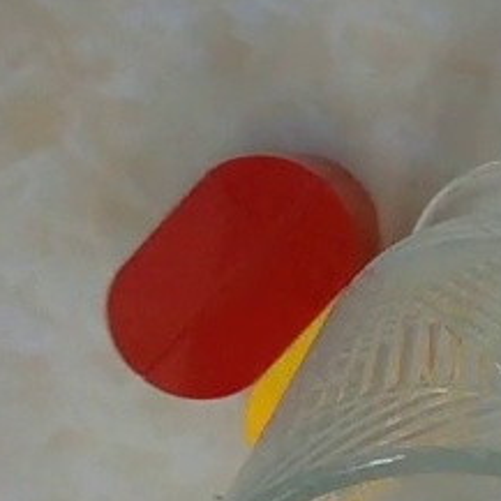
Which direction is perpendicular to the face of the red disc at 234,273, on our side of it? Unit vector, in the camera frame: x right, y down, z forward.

x=-0.31, y=0.11, z=-0.94

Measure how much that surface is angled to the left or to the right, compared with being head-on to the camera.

Left by 19°.

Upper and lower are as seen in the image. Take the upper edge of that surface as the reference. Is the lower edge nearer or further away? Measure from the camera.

Further away.

